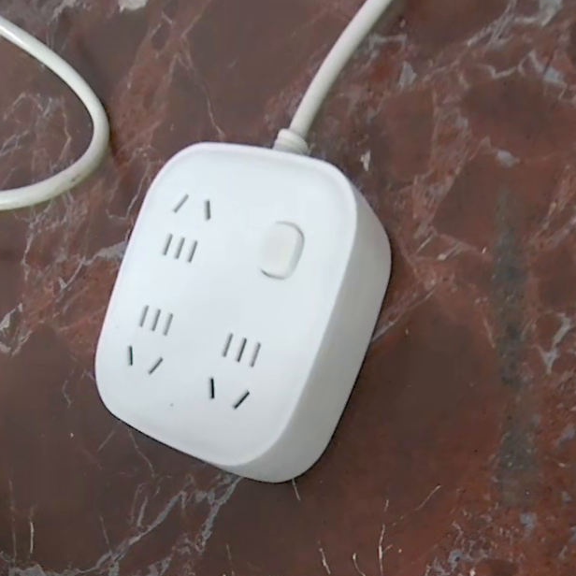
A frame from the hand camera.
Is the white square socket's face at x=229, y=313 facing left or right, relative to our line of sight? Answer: Left.
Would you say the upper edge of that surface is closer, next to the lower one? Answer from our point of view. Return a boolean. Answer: False
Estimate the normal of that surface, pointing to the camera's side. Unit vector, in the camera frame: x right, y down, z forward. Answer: [-0.54, -0.39, -0.74]
